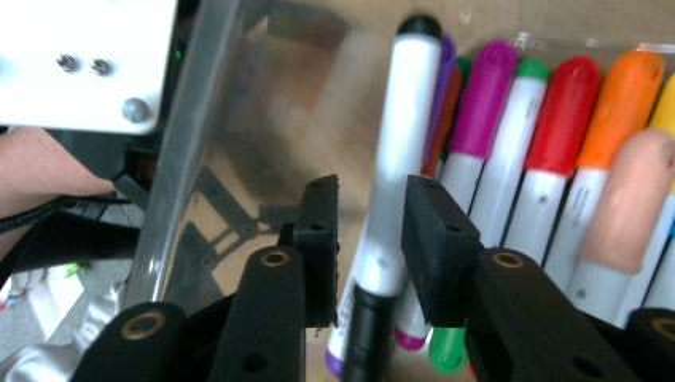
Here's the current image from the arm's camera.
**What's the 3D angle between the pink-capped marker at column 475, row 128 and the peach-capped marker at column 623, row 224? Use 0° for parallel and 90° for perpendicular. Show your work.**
Ends: upper column 503, row 40; lower column 451, row 206
Axis, lower to upper (right, down, forward): [0.26, -0.96, -0.12]
Other ends: upper column 659, row 129; lower column 590, row 314
Other axis, lower to upper: [0.24, -0.96, -0.13]
Result: 1°

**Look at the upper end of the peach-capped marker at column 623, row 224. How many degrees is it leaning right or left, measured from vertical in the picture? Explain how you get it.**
Ends: upper column 659, row 129; lower column 590, row 314
Result: right by 20°

